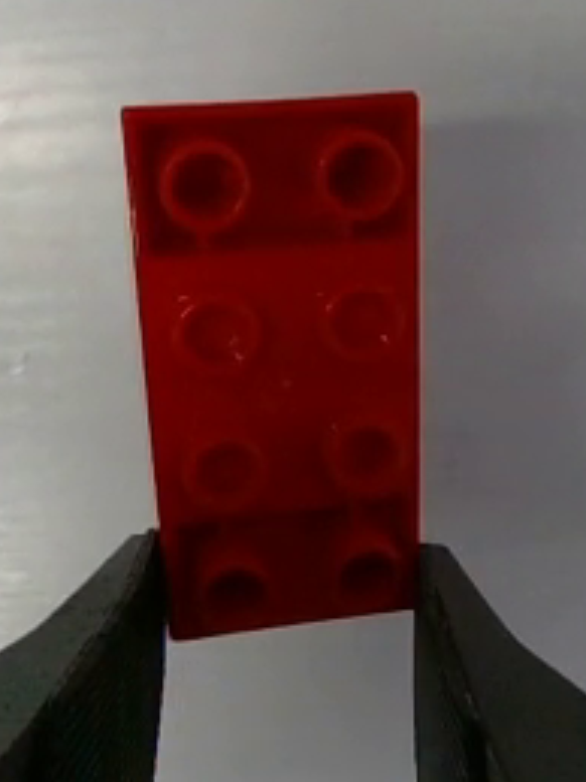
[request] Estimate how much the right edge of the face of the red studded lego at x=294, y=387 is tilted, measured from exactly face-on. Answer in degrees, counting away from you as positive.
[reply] 8
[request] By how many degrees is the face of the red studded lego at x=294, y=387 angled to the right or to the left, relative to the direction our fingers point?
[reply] right by 12 deg
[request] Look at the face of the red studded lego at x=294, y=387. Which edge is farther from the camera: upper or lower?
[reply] lower
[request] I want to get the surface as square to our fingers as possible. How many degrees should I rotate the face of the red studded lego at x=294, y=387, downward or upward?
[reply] turn it down by 32 deg
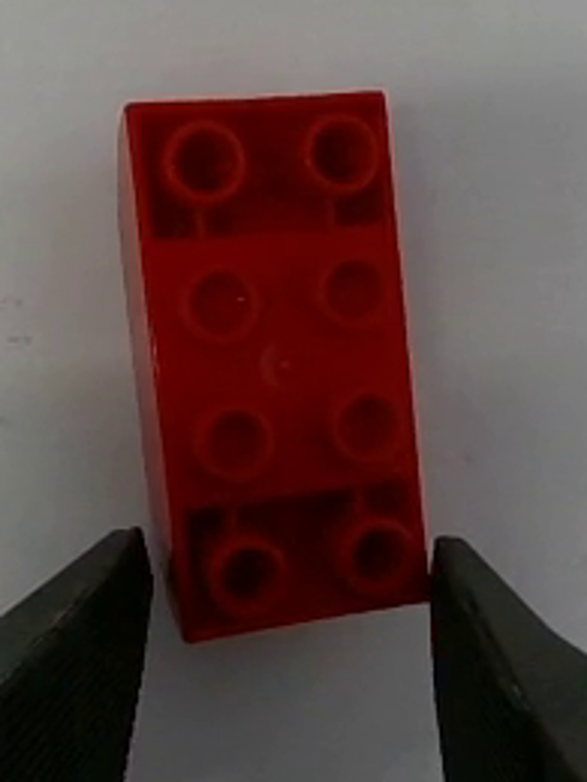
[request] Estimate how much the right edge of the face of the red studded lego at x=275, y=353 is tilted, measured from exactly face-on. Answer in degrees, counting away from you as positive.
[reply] 11
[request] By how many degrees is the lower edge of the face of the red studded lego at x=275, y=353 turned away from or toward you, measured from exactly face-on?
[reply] 0 deg
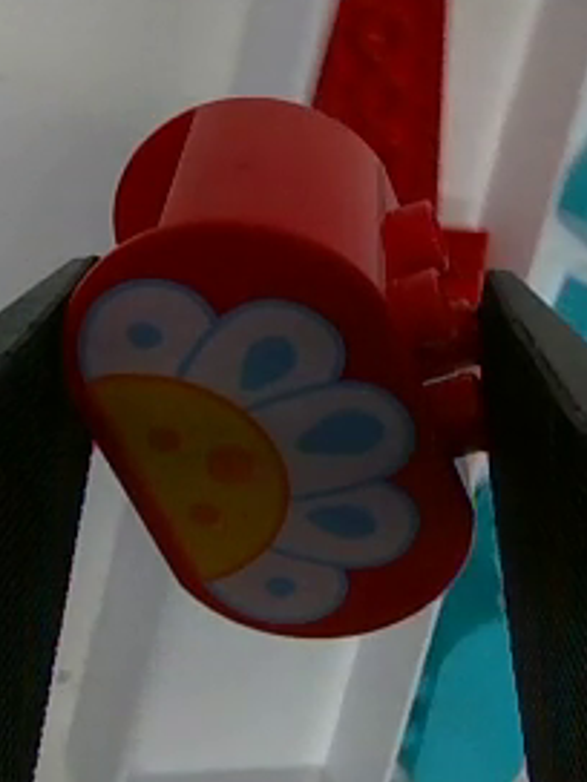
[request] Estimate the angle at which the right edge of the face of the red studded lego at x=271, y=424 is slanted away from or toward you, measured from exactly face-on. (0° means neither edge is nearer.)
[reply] toward by 6 deg
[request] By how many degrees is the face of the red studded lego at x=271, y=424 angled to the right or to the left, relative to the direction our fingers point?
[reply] left by 2 deg
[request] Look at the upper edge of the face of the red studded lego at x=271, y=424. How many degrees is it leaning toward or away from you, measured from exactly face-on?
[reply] toward by 41 deg
